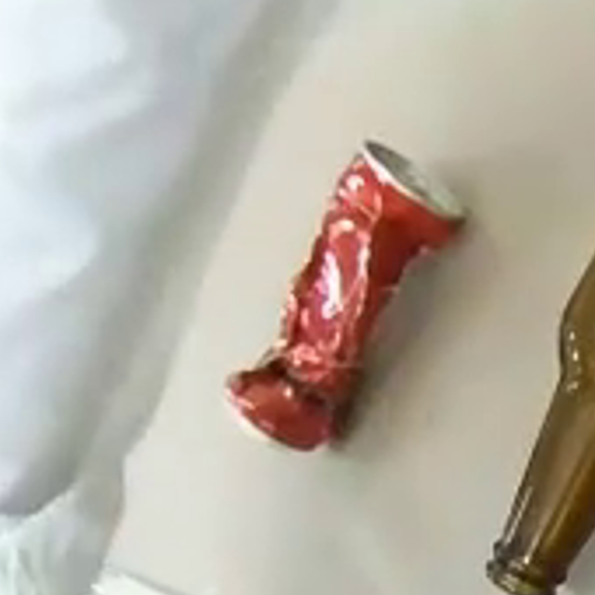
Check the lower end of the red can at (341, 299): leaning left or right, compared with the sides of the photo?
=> Left.
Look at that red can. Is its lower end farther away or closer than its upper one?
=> Farther away.
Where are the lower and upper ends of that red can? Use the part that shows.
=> (277, 441) and (411, 159)
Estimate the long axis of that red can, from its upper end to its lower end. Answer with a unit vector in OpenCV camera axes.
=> (-0.40, 0.87, 0.28)
